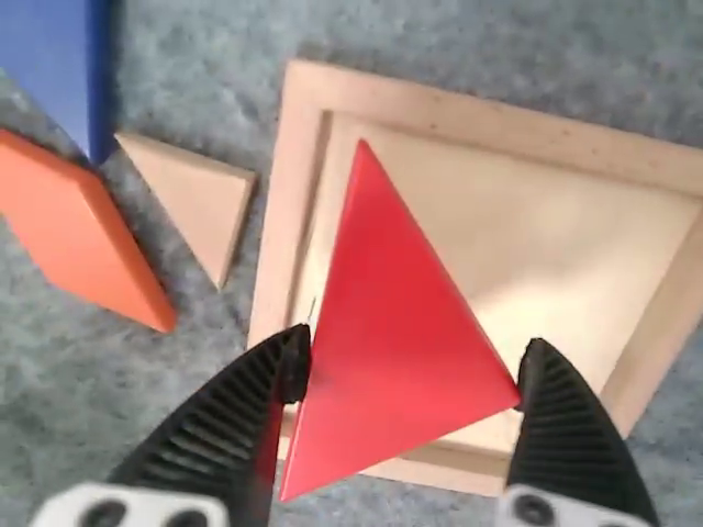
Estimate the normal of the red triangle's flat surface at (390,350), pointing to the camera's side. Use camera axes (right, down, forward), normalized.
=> (-0.13, 0.38, -0.92)
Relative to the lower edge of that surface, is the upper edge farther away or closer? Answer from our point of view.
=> closer
